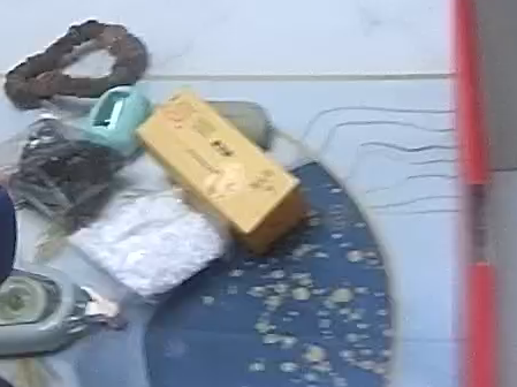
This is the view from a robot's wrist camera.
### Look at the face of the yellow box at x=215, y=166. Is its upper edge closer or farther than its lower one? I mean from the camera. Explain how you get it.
Normal (right, down, forward): [-0.16, -0.35, -0.92]
Result: farther

